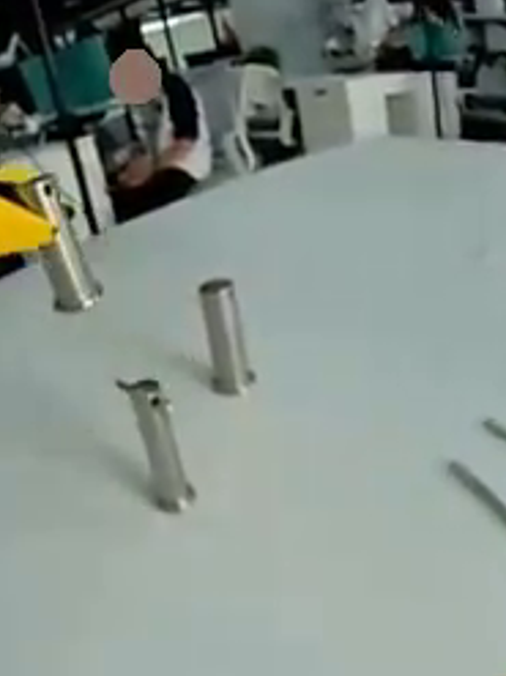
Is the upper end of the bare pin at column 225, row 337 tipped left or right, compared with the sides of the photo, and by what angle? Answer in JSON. {"direction": "left", "degrees": 11}
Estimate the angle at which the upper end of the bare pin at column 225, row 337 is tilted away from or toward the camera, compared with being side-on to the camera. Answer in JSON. {"direction": "toward", "degrees": 26}
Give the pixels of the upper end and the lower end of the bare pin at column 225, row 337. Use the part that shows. column 213, row 279 and column 236, row 395
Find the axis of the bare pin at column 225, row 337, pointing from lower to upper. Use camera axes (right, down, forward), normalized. (-0.14, -0.88, -0.45)
